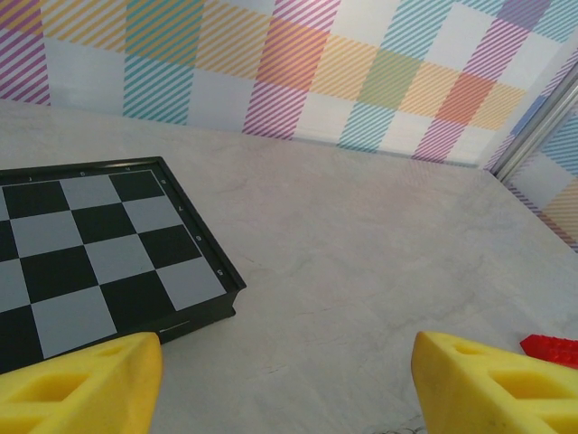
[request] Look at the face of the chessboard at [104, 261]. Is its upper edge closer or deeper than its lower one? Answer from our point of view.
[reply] deeper
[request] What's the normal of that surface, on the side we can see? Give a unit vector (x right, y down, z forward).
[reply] [0.32, -0.72, -0.61]
